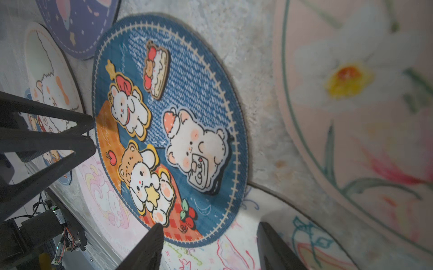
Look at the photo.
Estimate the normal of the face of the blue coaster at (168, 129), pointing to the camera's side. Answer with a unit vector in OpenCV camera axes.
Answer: (-0.48, 0.25, -0.84)
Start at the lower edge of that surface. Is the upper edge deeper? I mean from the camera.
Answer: nope
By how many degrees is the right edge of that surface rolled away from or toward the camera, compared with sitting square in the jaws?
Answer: 30° toward the camera
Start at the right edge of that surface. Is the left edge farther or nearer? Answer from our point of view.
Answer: farther
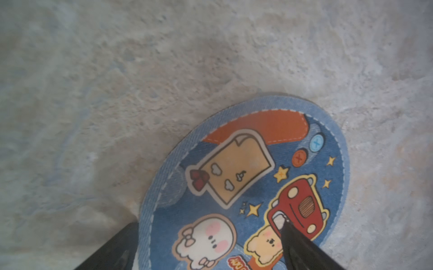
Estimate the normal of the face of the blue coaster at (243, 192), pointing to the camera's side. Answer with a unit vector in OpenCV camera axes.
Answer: (0.30, 0.27, -0.91)
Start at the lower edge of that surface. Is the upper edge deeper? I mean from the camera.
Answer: nope
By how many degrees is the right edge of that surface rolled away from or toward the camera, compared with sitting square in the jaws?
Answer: 16° away from the camera
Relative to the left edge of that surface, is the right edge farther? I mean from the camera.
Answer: yep
